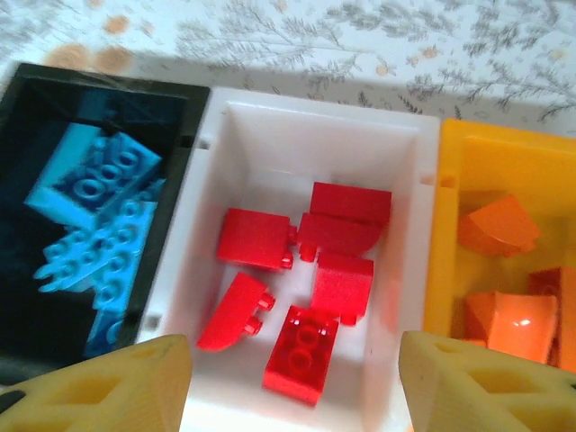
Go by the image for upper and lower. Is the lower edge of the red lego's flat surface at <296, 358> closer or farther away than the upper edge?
Closer

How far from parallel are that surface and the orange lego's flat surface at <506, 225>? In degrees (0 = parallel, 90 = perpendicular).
34°

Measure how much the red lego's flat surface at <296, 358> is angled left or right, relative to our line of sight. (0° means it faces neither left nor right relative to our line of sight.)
Right by 5°

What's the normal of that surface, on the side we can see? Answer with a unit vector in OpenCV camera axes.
[0.07, -0.74, -0.67]

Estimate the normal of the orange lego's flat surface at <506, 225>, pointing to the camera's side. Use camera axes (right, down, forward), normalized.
[-0.06, -0.26, -0.96]

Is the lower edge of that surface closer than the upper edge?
Yes

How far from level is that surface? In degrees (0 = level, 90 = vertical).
3°

